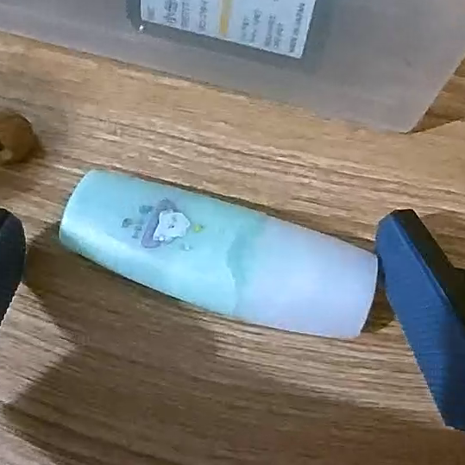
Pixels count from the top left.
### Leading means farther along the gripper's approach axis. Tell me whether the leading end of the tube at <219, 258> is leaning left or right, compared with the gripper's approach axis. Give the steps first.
Ends: left <65, 205>; right <376, 301>
Axis, right to left (right, down, forward): (-0.95, -0.29, 0.08)
Fingers: (-0.06, -0.51, 0.86)
Result: Left

